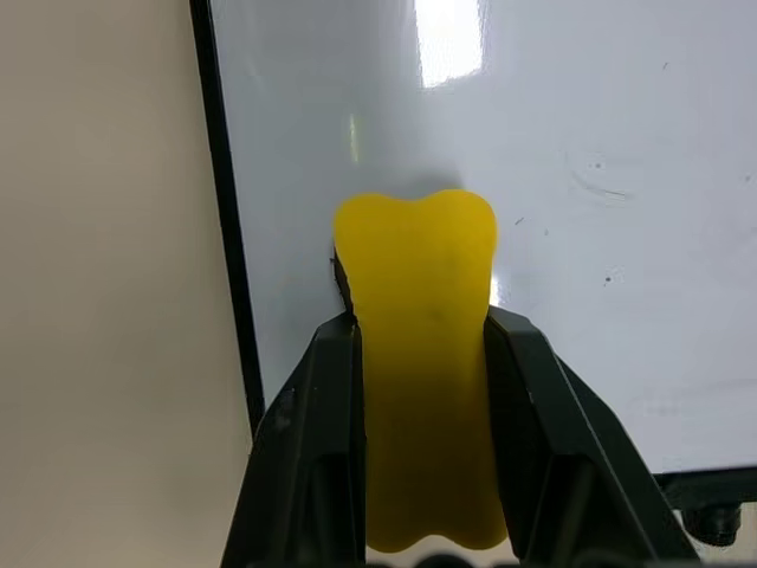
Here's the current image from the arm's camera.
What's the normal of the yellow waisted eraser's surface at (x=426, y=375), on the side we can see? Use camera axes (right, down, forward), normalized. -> x=0.01, y=-0.12, z=-0.99
